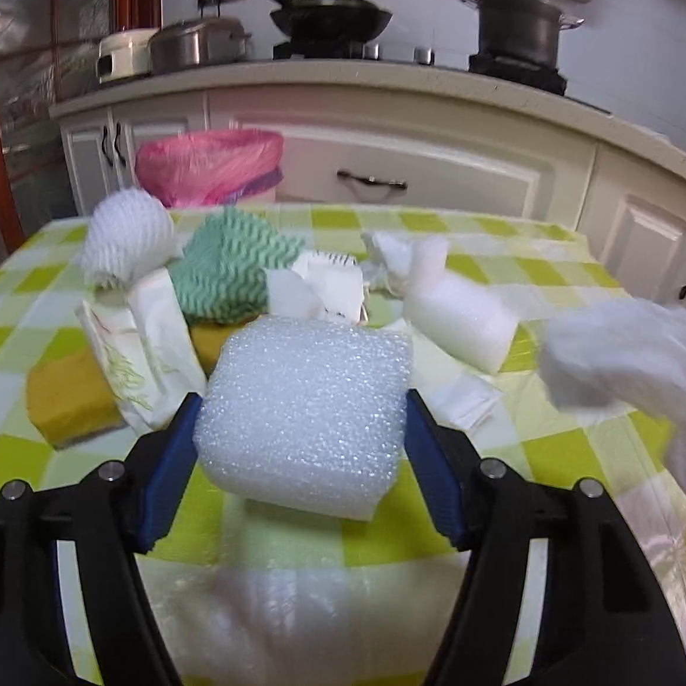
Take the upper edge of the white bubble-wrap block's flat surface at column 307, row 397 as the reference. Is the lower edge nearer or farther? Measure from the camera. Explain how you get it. Normal (right, down, forward): x=0.09, y=-0.61, z=-0.79
Result: Nearer
